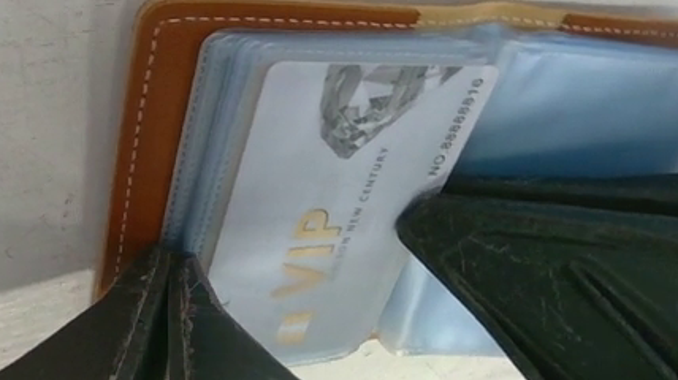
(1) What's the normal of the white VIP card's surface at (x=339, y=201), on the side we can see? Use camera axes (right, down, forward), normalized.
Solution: (0.42, 0.57, -0.70)
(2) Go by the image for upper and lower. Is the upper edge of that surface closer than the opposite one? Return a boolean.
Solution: True
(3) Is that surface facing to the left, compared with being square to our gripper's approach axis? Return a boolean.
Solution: False
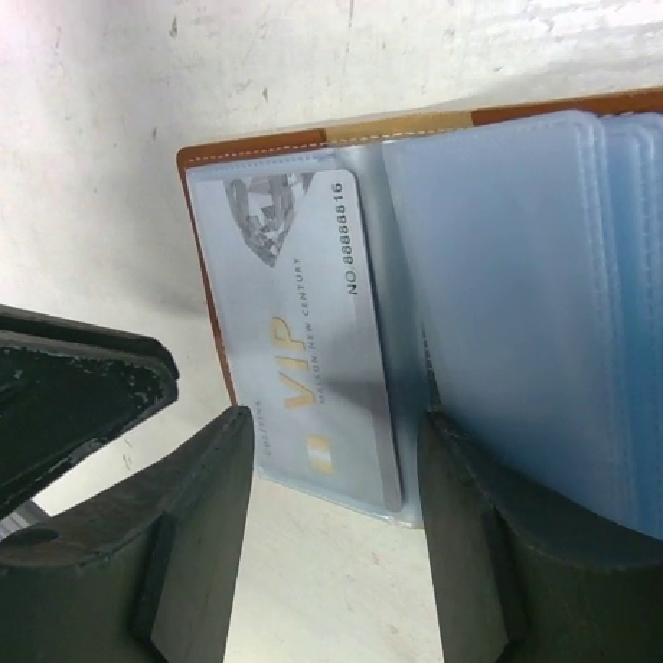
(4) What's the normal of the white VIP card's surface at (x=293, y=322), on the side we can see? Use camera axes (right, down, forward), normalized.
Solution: (-0.63, 0.30, -0.72)
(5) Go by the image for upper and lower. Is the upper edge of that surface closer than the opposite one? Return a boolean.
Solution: True
